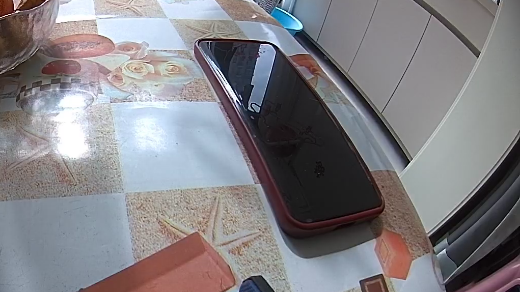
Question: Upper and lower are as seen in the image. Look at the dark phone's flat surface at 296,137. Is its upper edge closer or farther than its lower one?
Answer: Farther.

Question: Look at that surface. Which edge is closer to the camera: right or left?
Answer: The left edge.

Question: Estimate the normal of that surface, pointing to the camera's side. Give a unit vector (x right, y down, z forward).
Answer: x=0.32, y=-0.68, z=-0.66

